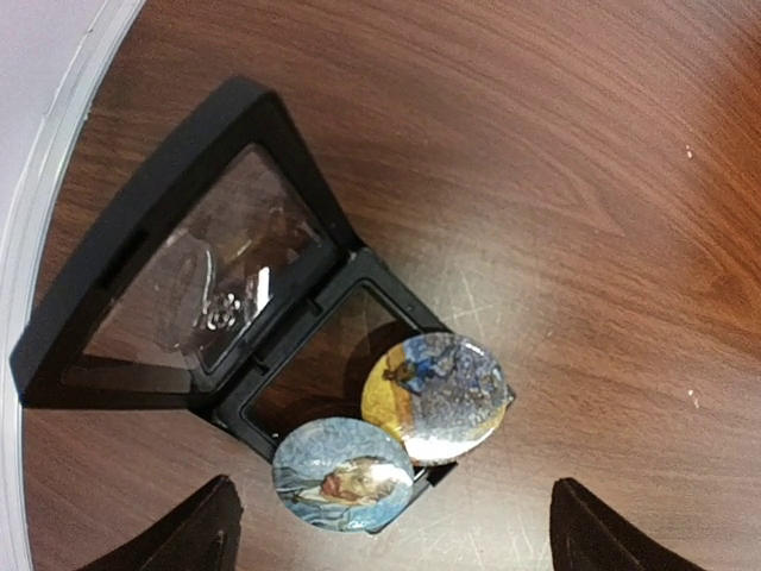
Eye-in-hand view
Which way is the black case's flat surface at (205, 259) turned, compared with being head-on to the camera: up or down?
Down

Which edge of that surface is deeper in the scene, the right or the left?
Right

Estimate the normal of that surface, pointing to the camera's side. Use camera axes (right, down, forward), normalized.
[0.69, 0.68, -0.23]

